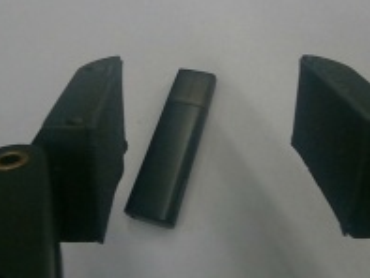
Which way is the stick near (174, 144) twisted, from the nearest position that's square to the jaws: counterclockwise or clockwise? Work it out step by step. Ends: upper (199, 69); lower (148, 222)
Axis, lower to upper (right, down, forward): x=0.29, y=-0.89, z=0.36
Fingers: x=-0.01, y=-0.40, z=0.92
Result: Clockwise
